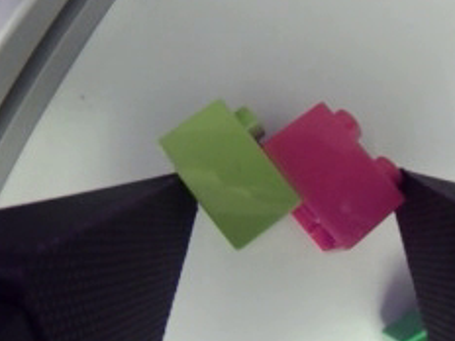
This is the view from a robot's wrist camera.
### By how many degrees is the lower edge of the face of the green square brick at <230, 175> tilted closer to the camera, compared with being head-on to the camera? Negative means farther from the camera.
5

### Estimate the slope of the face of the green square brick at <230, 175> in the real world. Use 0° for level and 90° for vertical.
5 degrees

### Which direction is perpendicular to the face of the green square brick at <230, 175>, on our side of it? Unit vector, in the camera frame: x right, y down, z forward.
[-0.11, -0.10, -0.99]

